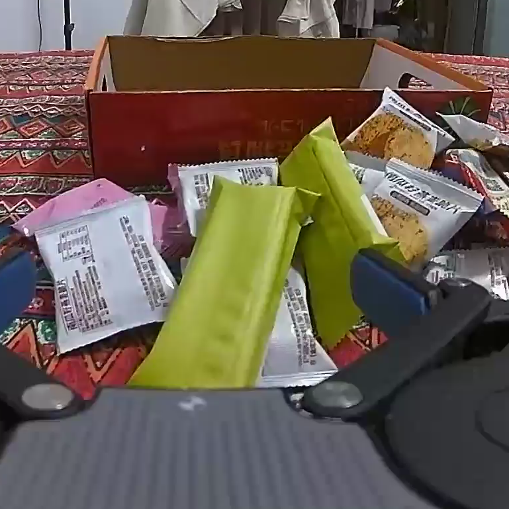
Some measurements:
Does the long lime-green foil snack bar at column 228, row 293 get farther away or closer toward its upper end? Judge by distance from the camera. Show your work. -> Ends: upper column 265, row 176; lower column 188, row 409
Axis, lower to upper (right, down, forward): (0.21, -0.73, 0.65)
Result: farther away
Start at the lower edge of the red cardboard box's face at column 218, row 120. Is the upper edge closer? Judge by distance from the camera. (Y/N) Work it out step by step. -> Normal (right, down, forward): (0.22, 0.60, -0.77)
Result: Y
